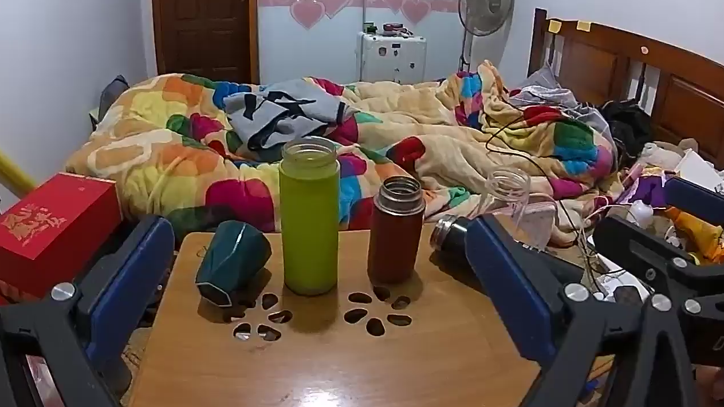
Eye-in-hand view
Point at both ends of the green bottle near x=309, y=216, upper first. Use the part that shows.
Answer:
x=310, y=136 and x=308, y=295
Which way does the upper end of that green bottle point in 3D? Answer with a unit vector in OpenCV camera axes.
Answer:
x=0.07, y=-0.86, z=-0.50
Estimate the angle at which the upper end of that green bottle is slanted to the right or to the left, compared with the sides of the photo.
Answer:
1° to the right
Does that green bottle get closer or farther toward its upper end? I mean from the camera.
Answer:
closer
